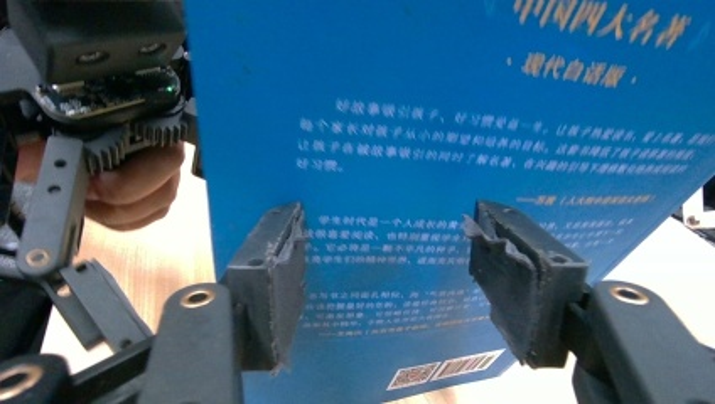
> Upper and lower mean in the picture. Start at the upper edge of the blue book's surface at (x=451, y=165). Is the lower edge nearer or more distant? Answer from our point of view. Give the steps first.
Normal (right, down, forward): [0.20, 0.65, -0.74]
Result: More distant
